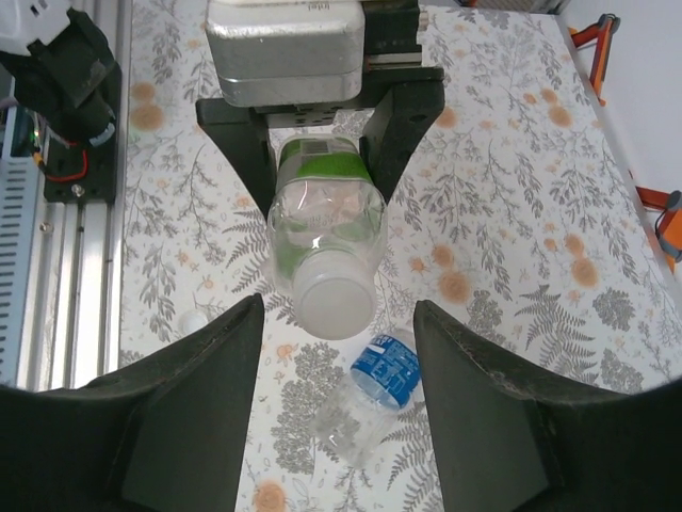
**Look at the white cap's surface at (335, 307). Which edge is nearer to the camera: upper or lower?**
upper

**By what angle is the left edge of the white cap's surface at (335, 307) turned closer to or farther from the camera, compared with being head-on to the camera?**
closer by 9°

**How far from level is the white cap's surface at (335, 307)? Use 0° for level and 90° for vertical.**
47°

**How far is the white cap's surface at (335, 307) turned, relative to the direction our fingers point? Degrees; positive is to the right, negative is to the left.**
10

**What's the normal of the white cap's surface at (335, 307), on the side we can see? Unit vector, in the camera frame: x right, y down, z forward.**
(0.14, 0.43, -0.89)

